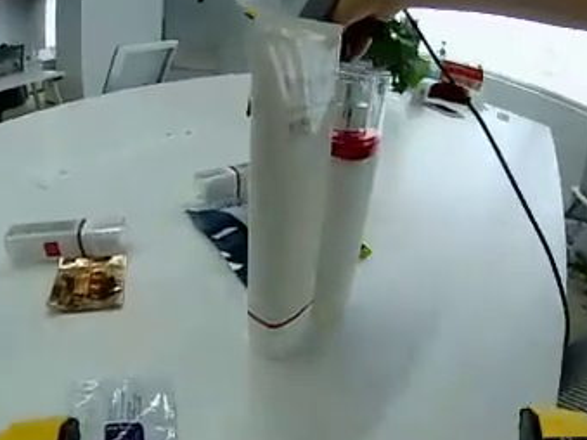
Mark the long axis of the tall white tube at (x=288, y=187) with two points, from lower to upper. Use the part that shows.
(x=280, y=357) and (x=298, y=17)

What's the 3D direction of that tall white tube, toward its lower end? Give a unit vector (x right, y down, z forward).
[-0.05, 0.88, 0.47]

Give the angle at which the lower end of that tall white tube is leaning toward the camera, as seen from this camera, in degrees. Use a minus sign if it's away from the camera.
-29

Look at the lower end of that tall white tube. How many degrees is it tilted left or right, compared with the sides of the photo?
3 degrees left

